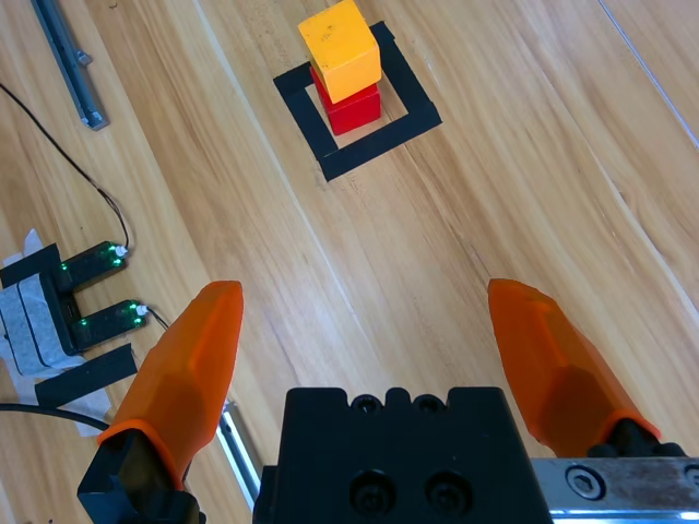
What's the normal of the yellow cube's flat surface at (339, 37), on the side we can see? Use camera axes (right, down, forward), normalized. (-0.11, -0.14, -0.98)
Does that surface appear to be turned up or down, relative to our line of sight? up
